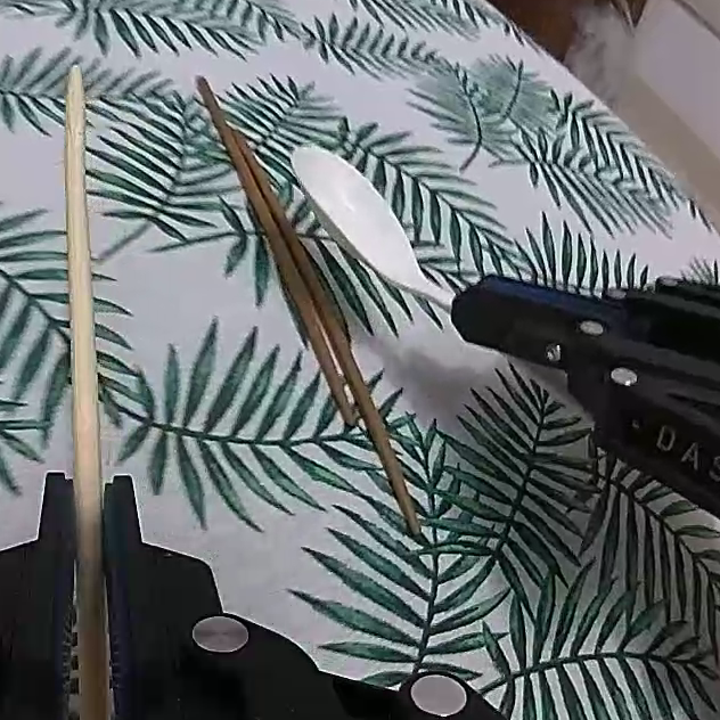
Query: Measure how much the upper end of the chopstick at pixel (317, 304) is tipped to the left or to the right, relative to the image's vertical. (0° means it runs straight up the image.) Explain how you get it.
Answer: Ends: upper (196, 81); lower (421, 536)
Result: 26° to the left
